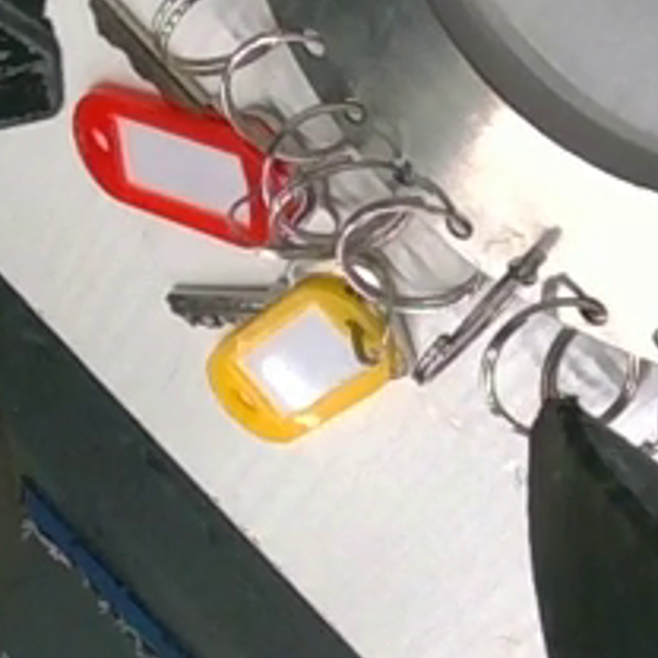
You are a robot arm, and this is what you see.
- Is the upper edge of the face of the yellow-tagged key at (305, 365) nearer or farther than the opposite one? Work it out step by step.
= Normal (right, down, forward): [-0.50, 0.54, -0.68]
Result: Nearer
